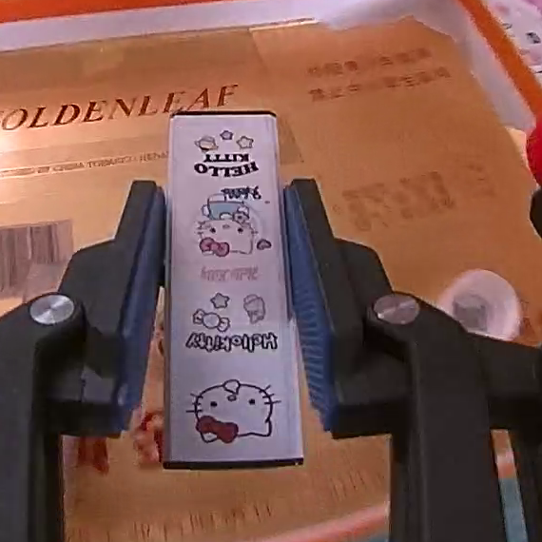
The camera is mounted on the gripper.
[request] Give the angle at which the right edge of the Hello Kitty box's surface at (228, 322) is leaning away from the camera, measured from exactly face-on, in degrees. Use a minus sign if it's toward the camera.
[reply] 1
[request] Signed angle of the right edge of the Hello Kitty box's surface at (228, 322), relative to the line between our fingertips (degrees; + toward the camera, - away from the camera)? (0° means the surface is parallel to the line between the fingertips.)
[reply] 0
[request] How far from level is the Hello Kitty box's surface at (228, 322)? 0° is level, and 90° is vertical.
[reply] 6°.
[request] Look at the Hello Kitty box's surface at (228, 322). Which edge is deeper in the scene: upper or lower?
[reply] The upper edge.
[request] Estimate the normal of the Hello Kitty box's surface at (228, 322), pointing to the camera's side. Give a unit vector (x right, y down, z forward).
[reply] (0.07, -0.33, -0.94)
